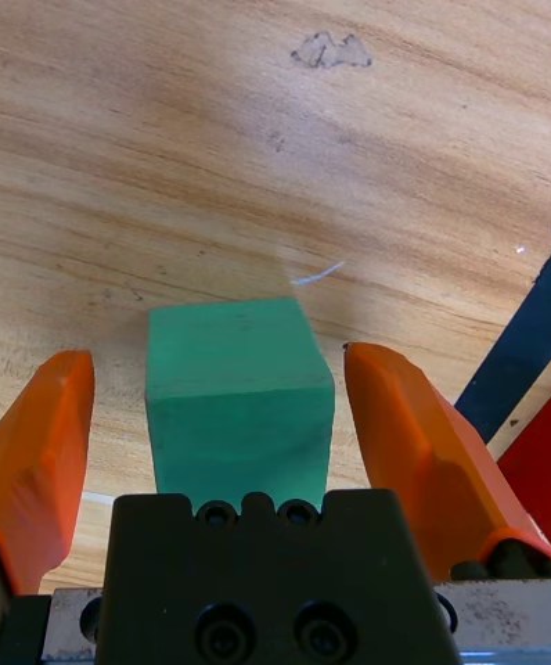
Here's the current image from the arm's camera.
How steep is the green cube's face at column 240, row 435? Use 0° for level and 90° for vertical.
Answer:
5°
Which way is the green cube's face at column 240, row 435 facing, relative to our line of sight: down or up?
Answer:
Down
